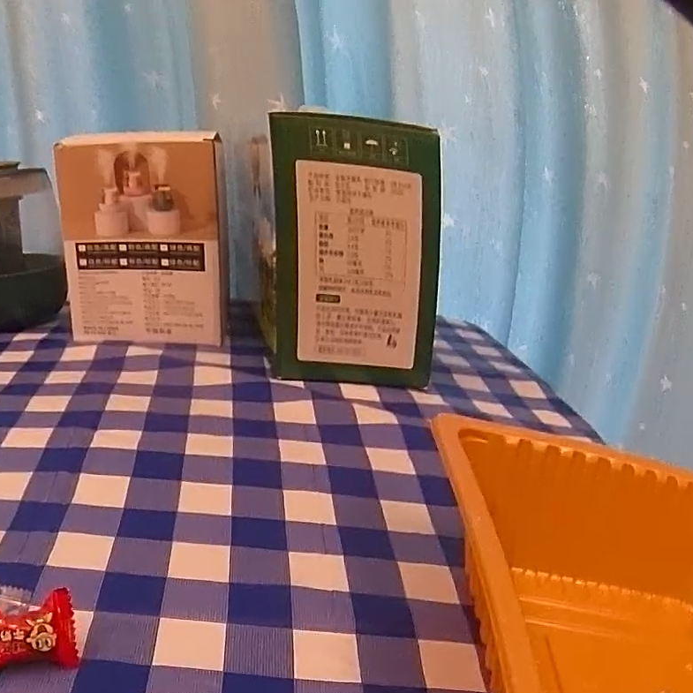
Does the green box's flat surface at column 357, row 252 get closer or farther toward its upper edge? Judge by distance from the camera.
closer
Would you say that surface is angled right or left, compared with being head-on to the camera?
right
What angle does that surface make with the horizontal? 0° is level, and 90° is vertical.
88 degrees
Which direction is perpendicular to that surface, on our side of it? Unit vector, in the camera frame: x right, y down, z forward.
[0.21, 0.29, -0.93]
